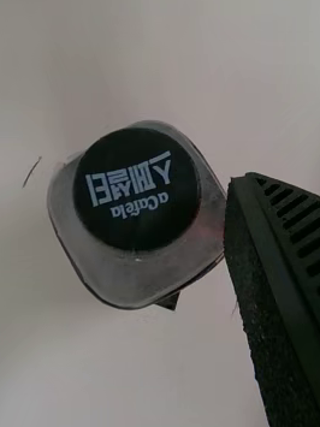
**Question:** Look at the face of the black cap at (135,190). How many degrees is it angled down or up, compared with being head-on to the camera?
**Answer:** Up by 10 degrees

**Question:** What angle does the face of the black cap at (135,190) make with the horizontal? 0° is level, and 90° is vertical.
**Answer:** 1 degree

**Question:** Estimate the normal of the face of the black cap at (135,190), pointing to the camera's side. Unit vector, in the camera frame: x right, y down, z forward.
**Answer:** x=0.03, y=-0.13, z=-0.99

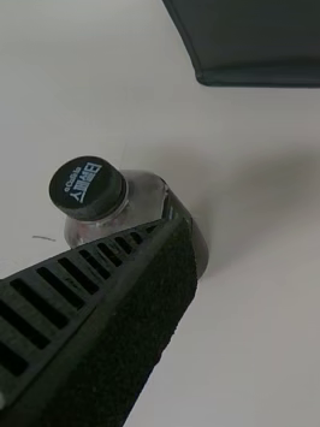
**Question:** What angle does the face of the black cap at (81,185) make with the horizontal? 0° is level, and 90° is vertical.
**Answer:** 1 degree

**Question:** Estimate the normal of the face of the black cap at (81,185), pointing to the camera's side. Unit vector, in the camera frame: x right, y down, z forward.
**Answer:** x=-0.35, y=-0.39, z=-0.85

